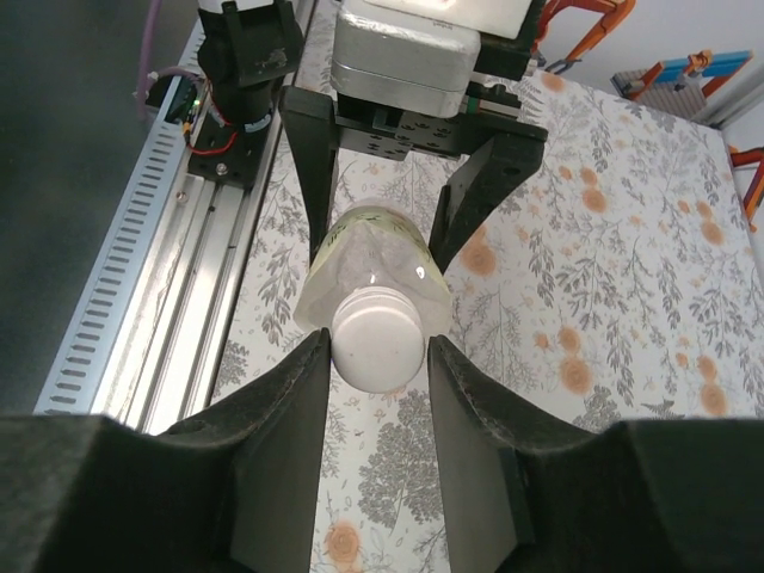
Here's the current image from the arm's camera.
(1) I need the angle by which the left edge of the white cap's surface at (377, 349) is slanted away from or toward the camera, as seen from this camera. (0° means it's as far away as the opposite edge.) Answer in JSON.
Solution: {"direction": "toward", "degrees": 2}
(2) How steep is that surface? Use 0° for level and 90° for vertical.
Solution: 41 deg.
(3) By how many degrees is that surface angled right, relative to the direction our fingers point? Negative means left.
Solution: 3
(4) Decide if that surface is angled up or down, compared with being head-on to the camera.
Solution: Down.
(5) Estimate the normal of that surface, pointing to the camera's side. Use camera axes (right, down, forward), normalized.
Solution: (0.04, 0.28, -0.96)
